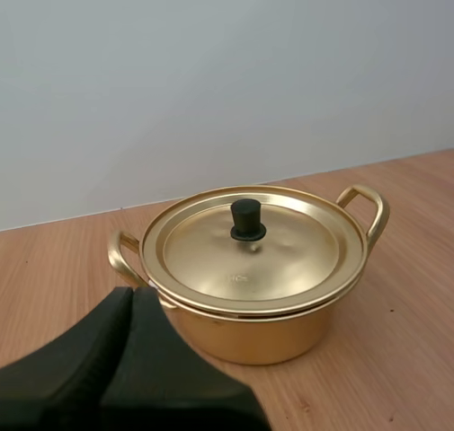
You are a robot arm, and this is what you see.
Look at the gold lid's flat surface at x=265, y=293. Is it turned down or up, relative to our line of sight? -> Up
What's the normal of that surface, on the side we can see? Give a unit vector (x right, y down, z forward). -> (-0.06, -0.87, -0.49)
